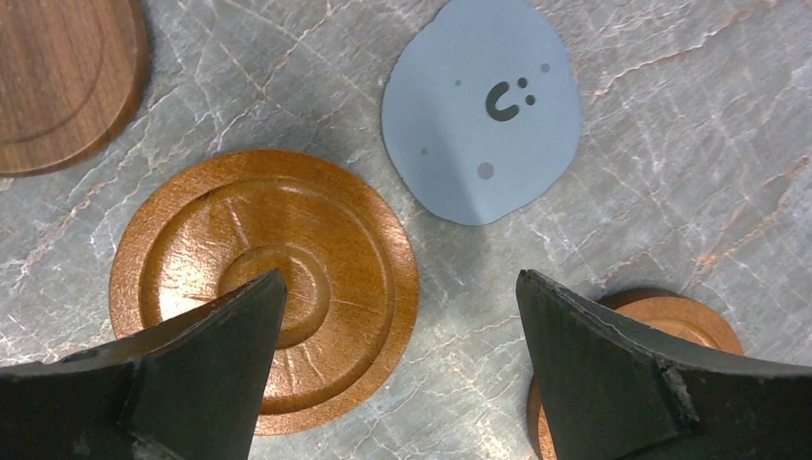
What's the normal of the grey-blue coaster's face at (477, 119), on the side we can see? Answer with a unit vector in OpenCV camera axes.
(0.19, 0.13, -0.97)
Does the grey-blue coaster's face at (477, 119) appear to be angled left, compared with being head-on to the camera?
No.
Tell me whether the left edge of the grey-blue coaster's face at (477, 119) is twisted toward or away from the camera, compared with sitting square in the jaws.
Toward.
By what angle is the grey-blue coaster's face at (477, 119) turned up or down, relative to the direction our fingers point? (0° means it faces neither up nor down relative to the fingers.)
Up by 43 deg.
